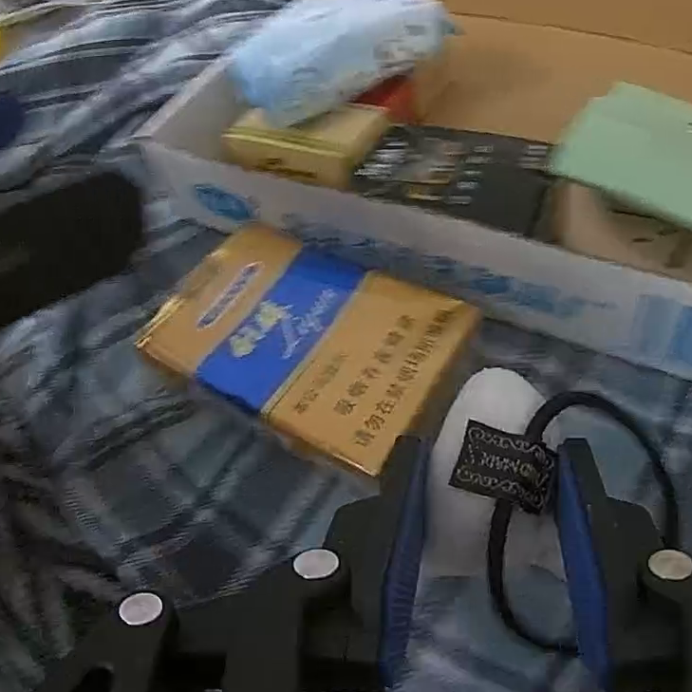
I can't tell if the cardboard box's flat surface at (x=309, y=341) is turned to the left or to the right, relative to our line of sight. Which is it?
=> Left.
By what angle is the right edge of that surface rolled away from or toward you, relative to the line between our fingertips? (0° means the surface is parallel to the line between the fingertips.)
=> Away by 1°.
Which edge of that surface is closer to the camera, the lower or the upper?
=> Lower.
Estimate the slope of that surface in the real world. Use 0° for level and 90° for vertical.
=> 6°.
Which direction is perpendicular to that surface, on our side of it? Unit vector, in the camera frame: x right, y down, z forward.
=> (-0.16, -0.58, -0.80)
